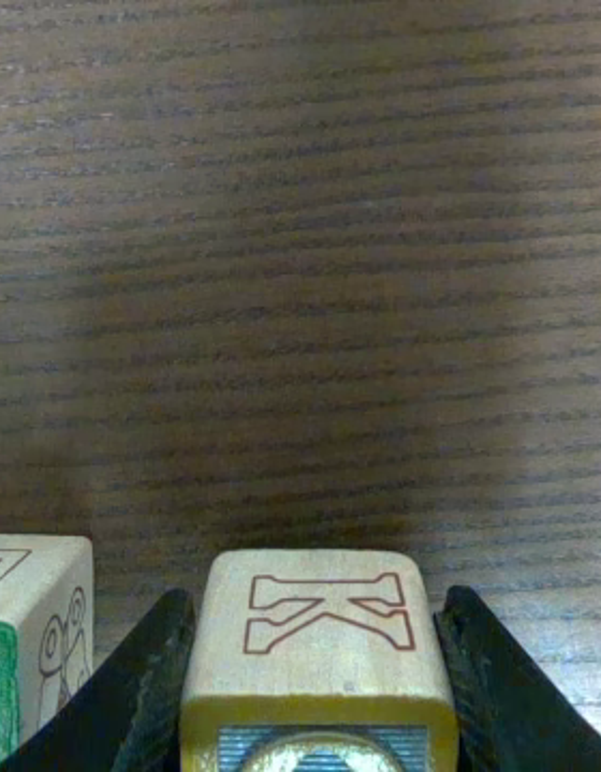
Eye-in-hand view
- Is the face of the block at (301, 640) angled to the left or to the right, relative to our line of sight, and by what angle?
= 1 degree to the right
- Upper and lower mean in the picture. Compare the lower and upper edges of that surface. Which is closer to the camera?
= the lower edge
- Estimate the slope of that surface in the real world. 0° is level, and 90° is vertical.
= 78 degrees
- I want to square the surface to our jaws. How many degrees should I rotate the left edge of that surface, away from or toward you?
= 0 degrees
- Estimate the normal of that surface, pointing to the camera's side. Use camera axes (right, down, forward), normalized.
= x=0.01, y=-0.95, z=-0.31
